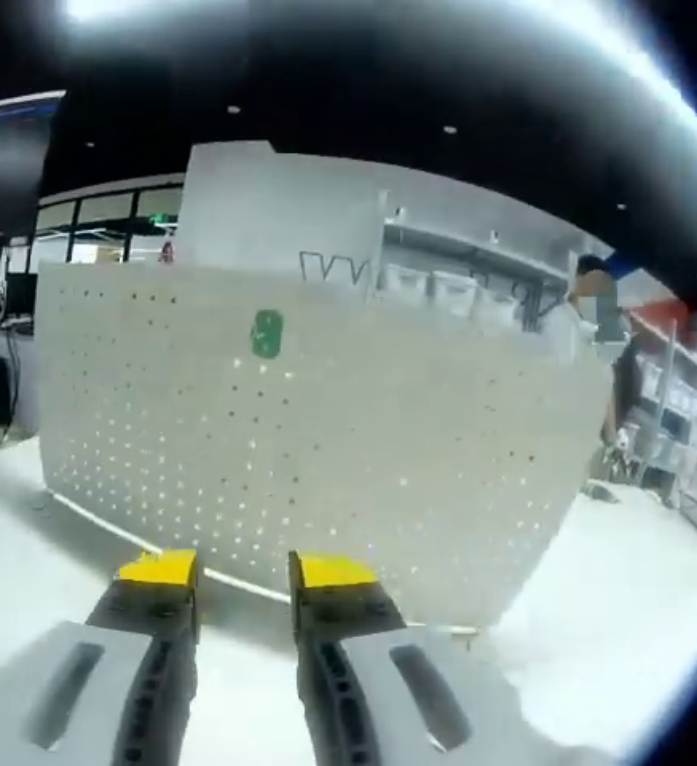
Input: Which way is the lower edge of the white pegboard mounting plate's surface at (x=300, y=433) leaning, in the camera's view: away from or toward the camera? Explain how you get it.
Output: Normal (right, down, forward): x=-0.04, y=0.18, z=-0.98
Result: Away from the camera
